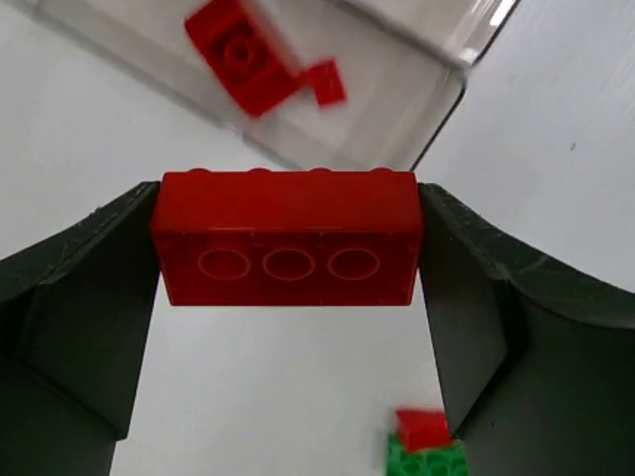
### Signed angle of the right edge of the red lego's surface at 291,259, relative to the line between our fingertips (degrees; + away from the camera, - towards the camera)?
0

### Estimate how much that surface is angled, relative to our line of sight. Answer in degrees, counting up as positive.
-52

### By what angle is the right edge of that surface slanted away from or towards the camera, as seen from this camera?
3° towards the camera.

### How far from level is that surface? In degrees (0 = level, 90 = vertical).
28°.

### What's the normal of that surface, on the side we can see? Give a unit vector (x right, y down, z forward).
(0.00, 0.77, -0.64)

